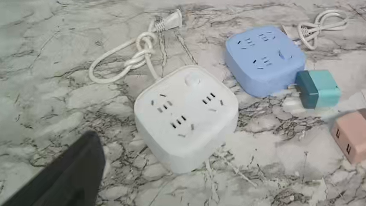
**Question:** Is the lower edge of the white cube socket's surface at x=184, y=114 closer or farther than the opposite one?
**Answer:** Closer.

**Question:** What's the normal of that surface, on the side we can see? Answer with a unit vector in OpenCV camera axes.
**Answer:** [-0.05, -0.64, -0.76]

